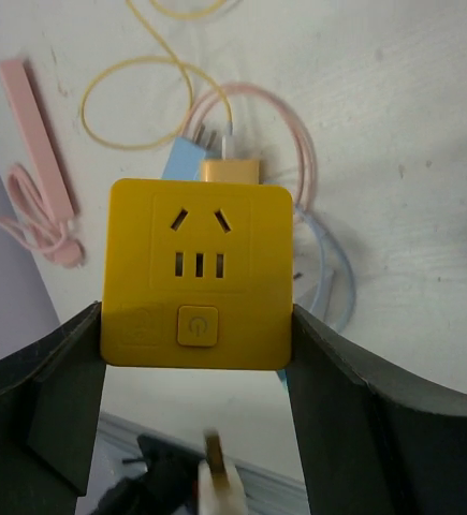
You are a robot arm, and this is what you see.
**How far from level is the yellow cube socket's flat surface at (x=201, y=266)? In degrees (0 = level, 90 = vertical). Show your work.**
Normal (right, down, forward): [0.15, -0.04, -0.99]
Up: [-0.66, 0.33, -0.68]
Result: 56 degrees.

